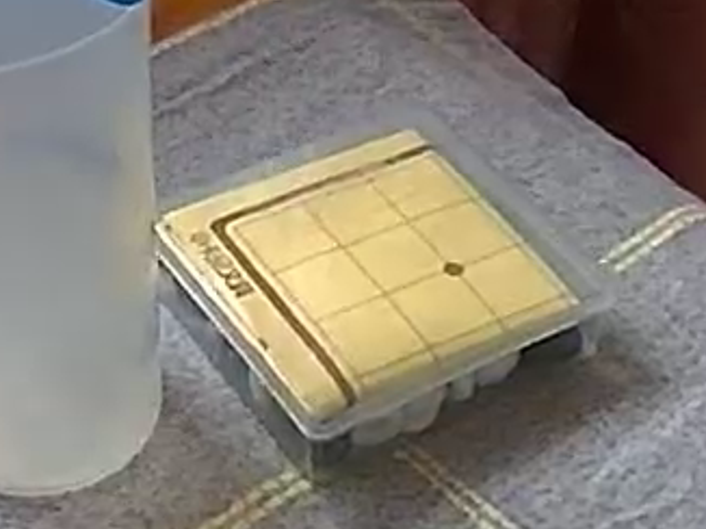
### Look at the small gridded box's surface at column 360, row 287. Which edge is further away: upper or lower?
Upper.

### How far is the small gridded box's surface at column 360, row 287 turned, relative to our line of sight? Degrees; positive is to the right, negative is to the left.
6

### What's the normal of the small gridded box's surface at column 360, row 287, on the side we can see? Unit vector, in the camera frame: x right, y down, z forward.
(0.07, -0.72, -0.69)

